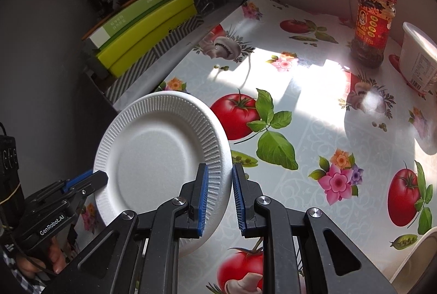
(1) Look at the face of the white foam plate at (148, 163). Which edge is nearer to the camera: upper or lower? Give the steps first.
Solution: Normal (right, down, forward): [-0.28, -0.28, -0.92]
Result: The lower edge.
